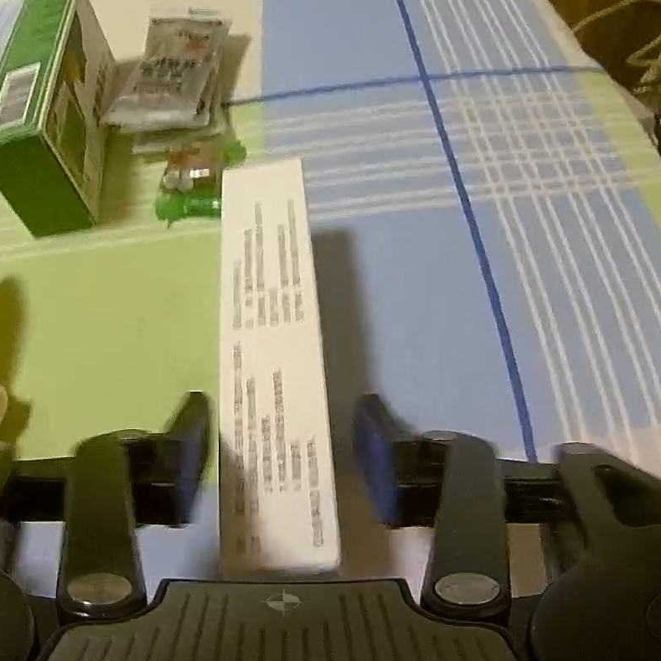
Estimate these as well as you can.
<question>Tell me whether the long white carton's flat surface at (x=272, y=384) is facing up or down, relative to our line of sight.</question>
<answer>Up.</answer>
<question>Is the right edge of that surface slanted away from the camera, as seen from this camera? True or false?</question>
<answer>False.</answer>
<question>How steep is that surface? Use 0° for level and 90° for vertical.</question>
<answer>4 degrees.</answer>
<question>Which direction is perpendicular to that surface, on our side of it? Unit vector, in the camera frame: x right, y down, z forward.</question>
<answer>[-0.09, -0.55, -0.83]</answer>
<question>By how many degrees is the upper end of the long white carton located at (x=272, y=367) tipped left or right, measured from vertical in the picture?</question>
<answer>Left by 3 degrees.</answer>
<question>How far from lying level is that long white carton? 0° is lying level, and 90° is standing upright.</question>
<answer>4 degrees.</answer>
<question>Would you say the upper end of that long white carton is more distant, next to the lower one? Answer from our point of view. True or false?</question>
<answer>True.</answer>
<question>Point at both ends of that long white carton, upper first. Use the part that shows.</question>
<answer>(x=260, y=160) and (x=285, y=573)</answer>
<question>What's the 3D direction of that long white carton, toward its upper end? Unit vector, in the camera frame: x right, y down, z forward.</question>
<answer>[-0.11, -0.82, 0.56]</answer>
